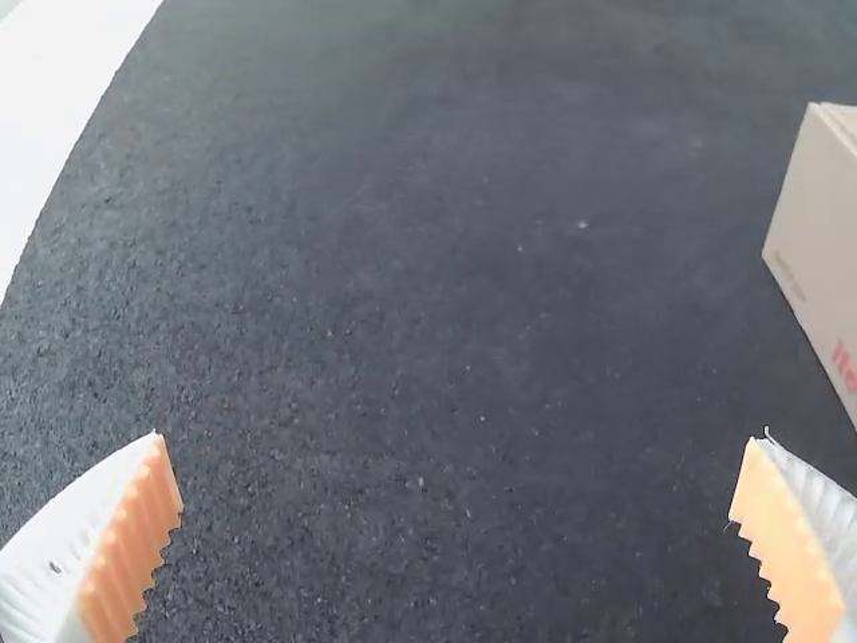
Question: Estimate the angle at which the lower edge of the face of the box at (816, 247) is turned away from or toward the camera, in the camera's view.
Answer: 5 degrees away from the camera.

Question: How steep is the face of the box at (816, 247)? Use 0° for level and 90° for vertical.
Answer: 89 degrees.

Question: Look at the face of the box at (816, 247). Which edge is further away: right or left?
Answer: The left edge.

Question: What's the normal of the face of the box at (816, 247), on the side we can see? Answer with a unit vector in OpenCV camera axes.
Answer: [-0.99, 0.09, -0.06]

